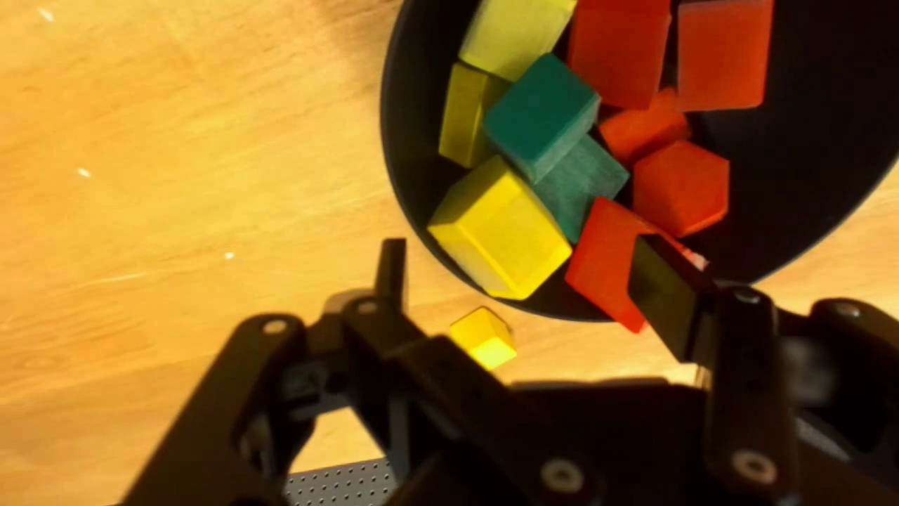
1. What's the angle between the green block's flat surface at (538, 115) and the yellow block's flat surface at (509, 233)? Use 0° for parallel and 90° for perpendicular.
30 deg.
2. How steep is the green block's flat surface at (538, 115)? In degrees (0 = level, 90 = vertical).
38 deg.
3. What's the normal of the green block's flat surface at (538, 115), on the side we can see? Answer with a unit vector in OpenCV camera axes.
x=-0.19, y=-0.05, z=-0.98
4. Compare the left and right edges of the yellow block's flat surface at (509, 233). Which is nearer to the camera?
Left.
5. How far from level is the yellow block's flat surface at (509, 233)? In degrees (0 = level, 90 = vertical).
35 deg.
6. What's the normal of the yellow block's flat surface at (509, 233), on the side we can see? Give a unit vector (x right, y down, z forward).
x=0.31, y=0.09, z=-0.95
